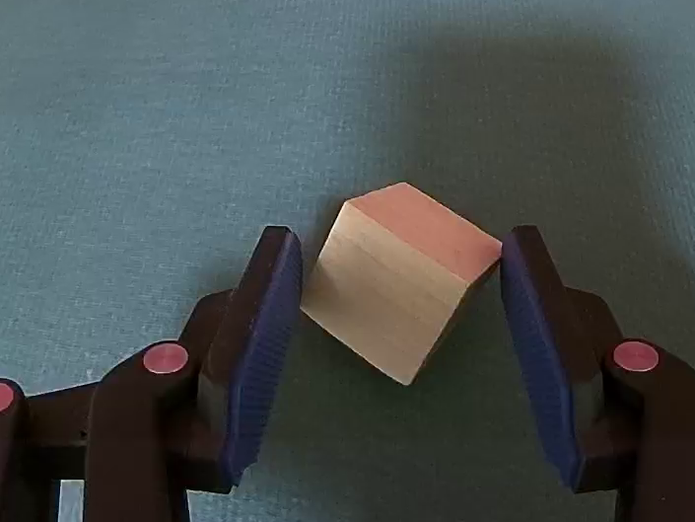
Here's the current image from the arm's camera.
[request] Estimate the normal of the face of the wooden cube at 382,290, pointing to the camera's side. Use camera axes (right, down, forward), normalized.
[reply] x=-0.49, y=0.24, z=-0.84
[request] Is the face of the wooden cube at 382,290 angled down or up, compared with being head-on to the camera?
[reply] down
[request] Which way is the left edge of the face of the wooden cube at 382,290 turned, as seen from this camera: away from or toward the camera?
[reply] away
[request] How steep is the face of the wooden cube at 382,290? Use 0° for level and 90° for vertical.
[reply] 49°
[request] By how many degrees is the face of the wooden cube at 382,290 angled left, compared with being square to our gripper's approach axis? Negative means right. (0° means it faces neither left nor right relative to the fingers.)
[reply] 25
